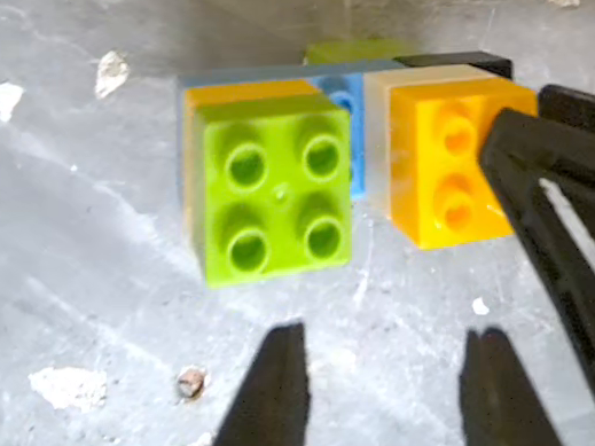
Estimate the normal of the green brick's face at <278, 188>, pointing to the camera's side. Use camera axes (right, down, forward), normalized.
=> [0.37, 0.23, -0.90]
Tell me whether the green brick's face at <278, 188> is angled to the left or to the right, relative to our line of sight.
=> to the right
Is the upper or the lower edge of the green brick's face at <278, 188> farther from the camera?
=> the lower edge
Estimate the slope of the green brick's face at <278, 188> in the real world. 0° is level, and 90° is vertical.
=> 7°
